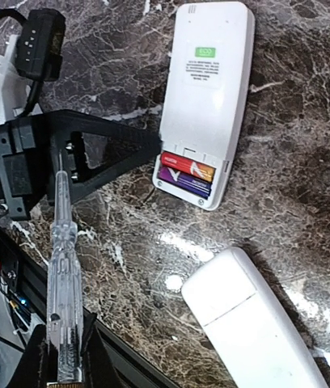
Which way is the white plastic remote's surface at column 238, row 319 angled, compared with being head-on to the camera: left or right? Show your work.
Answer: Normal (right, down, forward): (-0.57, 0.04, -0.82)
Result: Left
